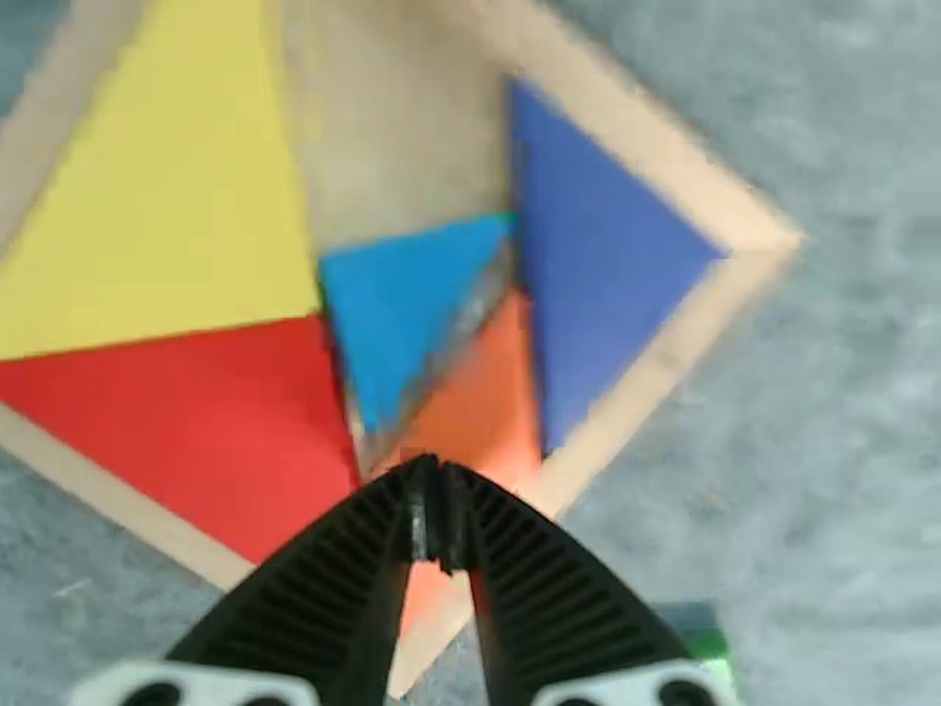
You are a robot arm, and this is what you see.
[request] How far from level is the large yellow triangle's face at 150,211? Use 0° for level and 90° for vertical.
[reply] 4°
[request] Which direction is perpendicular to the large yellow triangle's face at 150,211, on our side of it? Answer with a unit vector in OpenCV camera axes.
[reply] [-0.03, 0.22, -0.97]
